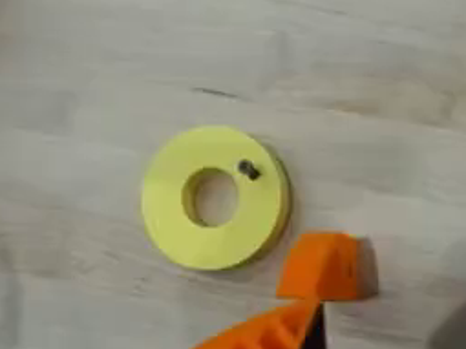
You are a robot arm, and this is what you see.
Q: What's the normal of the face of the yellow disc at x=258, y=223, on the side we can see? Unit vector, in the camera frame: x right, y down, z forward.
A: (-0.41, -0.21, -0.89)
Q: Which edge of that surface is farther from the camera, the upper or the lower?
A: the upper edge
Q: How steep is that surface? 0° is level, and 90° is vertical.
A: 1°
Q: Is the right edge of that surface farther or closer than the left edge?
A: closer
